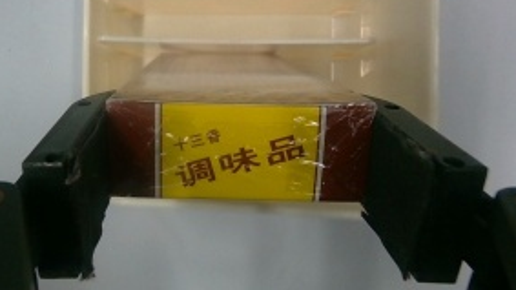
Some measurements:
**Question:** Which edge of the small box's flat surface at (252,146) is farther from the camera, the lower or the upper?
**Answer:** lower

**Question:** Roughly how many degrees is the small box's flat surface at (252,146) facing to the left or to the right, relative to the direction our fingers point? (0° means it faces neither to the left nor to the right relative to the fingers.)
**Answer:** left by 1 degree

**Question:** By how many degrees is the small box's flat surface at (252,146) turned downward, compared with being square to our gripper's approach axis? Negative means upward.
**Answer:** -4

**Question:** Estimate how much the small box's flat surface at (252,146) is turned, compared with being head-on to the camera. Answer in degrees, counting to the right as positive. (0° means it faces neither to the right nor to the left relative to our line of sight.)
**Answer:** 8

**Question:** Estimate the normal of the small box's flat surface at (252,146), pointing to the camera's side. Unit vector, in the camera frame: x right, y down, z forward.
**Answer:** (0.15, 0.33, -0.93)

